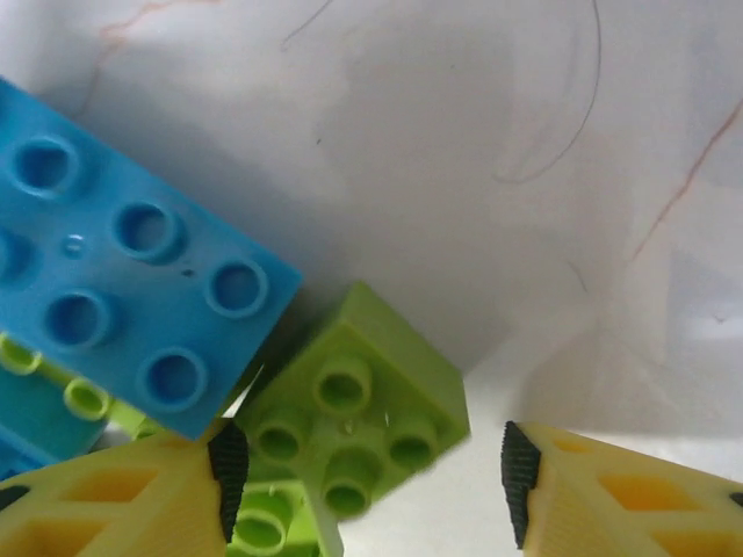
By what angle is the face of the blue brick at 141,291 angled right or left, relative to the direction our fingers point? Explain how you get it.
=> Normal (right, down, forward): x=0.15, y=-0.02, z=-0.99
Fingers: x=0.01, y=-0.45, z=0.89
Result: 10 degrees right.
